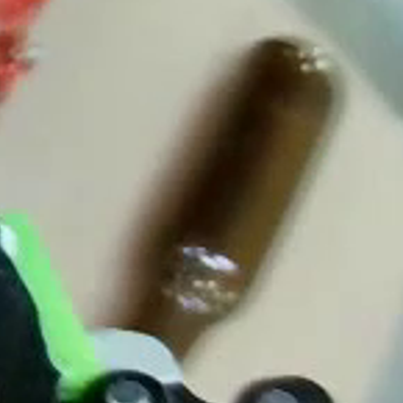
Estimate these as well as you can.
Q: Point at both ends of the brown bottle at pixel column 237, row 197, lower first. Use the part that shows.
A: column 156, row 345 and column 309, row 44
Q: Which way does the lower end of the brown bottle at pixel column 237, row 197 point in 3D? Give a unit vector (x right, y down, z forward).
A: (-0.45, 0.82, -0.35)
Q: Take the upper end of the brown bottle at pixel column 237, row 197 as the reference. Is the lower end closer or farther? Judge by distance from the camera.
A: Closer.
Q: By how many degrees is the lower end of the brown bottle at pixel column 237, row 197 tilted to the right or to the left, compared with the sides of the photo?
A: 27° left.
